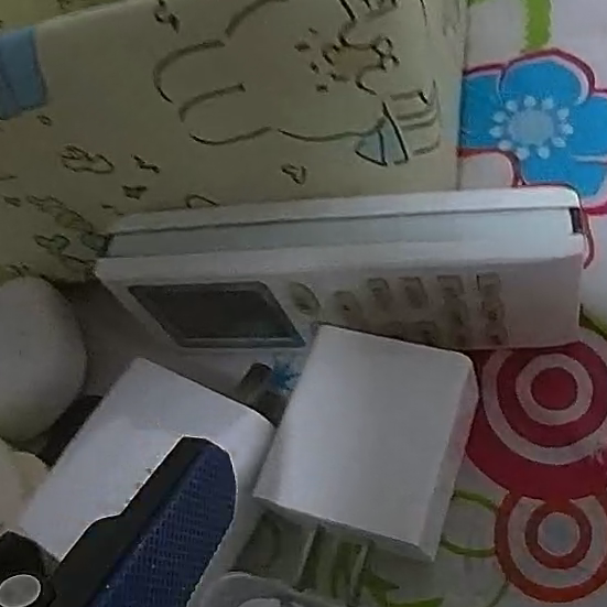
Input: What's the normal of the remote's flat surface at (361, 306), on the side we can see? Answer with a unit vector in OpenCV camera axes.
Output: [-0.18, 0.85, -0.50]
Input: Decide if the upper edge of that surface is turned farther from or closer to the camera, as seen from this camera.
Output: closer to the camera
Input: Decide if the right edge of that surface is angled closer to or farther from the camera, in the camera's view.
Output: closer to the camera
